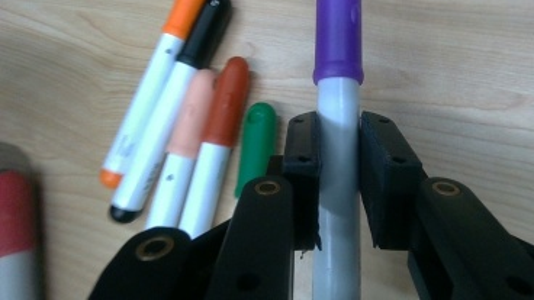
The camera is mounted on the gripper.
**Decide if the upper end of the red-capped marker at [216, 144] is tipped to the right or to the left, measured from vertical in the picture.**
to the right

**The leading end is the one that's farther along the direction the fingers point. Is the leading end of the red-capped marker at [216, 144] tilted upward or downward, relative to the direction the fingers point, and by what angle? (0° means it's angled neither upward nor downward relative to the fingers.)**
63 degrees upward

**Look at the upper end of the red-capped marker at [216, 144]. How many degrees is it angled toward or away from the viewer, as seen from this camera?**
2 degrees away from the viewer

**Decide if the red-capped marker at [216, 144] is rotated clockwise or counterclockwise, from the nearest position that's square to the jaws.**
clockwise

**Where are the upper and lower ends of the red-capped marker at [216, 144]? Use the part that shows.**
[240, 57] and [191, 236]

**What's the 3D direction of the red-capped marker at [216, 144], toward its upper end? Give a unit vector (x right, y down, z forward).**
[0.24, -0.97, 0.05]

